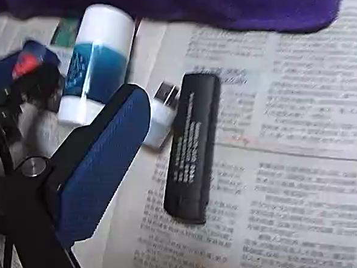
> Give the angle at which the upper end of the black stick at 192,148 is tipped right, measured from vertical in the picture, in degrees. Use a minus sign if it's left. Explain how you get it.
Ends: upper 202,71; lower 185,224
Result: 6
